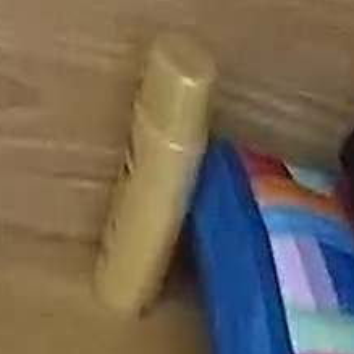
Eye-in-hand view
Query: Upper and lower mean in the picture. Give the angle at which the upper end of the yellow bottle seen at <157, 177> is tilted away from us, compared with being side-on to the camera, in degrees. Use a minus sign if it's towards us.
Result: -29
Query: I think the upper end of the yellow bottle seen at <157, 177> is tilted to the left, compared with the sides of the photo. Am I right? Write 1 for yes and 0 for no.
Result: 0
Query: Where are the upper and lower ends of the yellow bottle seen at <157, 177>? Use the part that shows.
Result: <190, 39> and <117, 313>
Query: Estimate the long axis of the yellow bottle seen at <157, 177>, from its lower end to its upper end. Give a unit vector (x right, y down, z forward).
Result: [0.26, -0.84, -0.47]
